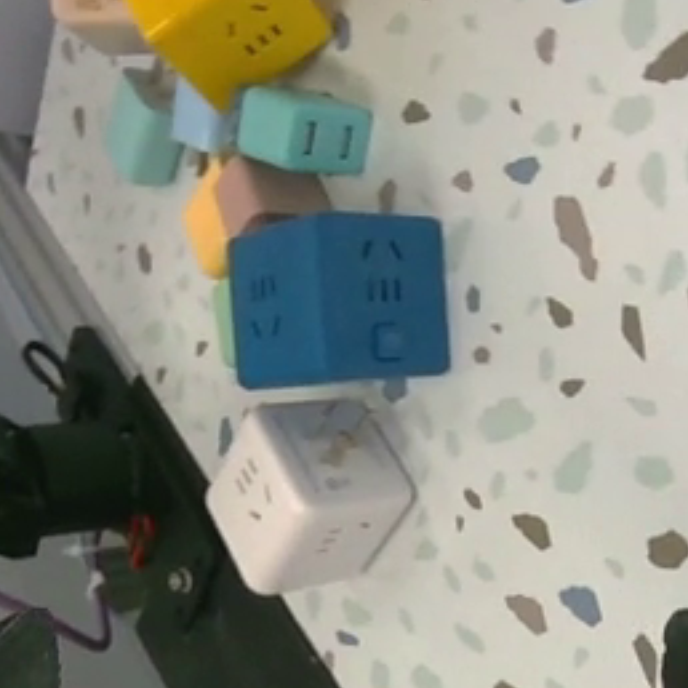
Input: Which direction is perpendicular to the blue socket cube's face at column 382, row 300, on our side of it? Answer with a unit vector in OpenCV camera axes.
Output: (0.58, -0.09, -0.81)
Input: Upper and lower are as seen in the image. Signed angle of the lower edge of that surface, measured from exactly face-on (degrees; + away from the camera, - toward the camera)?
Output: -9
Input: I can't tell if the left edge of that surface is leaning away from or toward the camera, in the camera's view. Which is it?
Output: toward
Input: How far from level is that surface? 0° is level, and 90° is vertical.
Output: 88°
